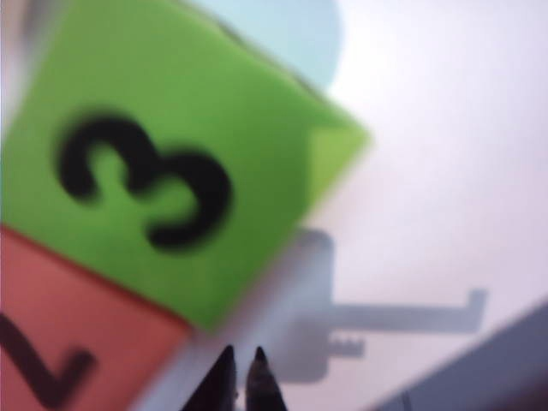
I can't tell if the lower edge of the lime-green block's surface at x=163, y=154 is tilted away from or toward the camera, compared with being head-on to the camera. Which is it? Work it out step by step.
Normal (right, down, forward): [-0.06, 0.35, -0.94]
Result: Away from the camera.
